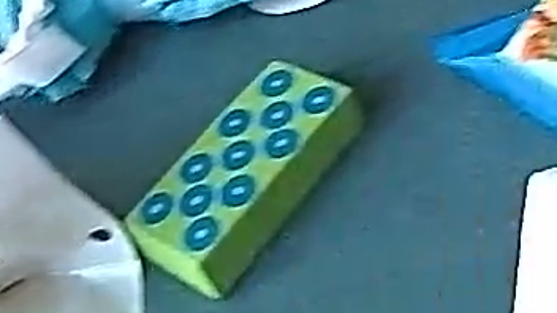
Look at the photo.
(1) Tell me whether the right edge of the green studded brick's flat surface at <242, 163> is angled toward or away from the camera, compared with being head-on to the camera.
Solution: toward
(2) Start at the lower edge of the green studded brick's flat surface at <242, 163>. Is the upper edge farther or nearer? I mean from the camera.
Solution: farther
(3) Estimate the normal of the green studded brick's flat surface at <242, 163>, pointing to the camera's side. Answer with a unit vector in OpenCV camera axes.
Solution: x=-0.33, y=-0.66, z=-0.68
